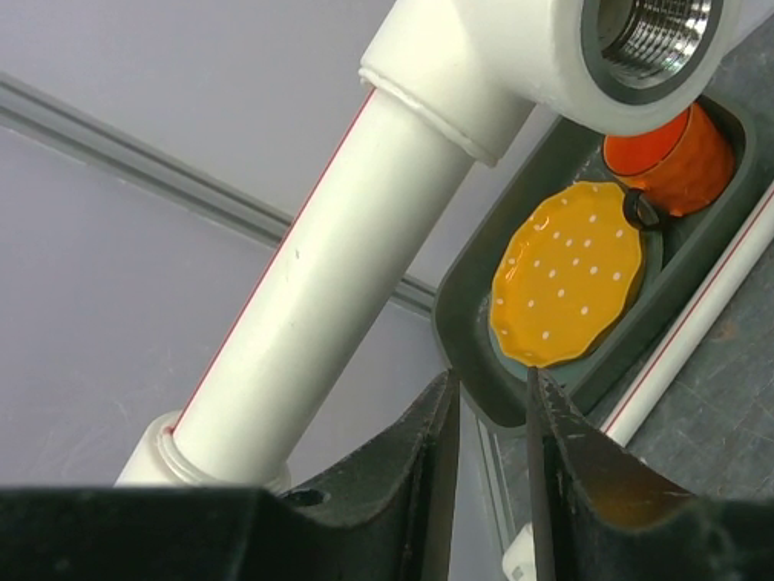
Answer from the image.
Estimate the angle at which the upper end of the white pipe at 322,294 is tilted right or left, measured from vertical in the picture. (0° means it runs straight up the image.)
Right by 31°.
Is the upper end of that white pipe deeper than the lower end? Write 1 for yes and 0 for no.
0
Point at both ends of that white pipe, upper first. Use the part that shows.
428,121 and 208,482
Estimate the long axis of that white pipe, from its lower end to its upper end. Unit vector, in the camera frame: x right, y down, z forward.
[0.52, -0.84, -0.18]
